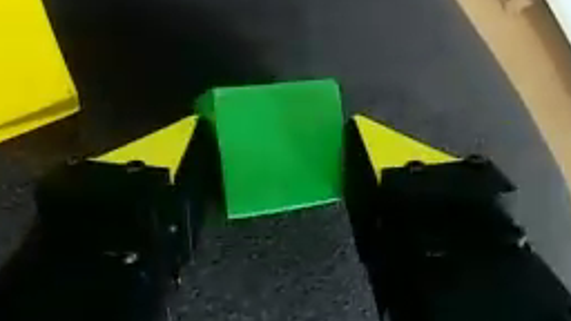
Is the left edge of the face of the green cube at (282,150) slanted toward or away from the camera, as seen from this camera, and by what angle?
Toward by 19 degrees

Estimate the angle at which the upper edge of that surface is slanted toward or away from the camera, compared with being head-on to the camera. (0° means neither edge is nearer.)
Away by 2 degrees

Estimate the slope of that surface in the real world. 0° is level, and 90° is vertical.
3 degrees

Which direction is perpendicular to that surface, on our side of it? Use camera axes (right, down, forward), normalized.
(0.33, -0.02, -0.94)

